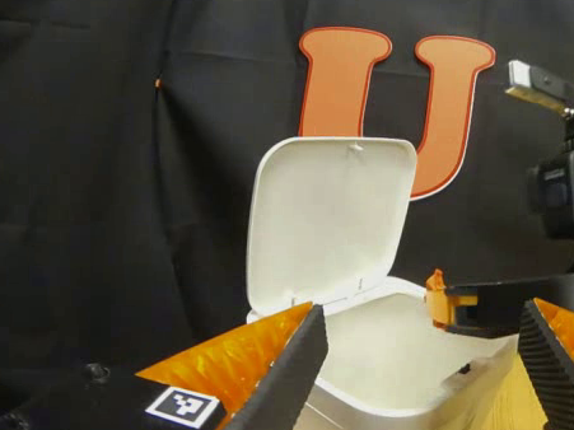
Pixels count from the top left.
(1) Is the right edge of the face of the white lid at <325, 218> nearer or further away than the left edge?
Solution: Further away.
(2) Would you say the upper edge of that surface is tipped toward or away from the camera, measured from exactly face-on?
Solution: Toward.
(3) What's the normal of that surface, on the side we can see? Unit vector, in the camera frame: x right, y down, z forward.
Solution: [0.56, 0.35, -0.75]
